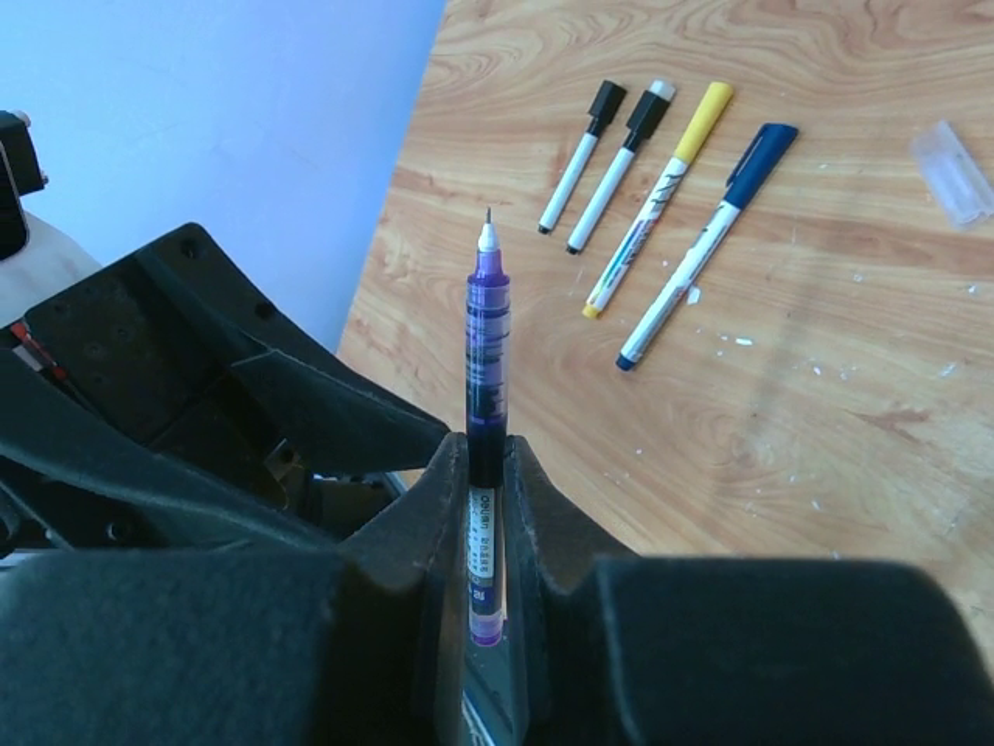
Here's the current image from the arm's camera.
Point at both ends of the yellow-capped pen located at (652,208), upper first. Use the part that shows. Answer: (726,84) and (588,317)
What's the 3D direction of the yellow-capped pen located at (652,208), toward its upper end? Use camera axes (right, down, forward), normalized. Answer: (0.45, -0.81, -0.38)
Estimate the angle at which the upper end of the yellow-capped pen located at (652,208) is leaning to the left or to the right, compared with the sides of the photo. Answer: Right by 31 degrees
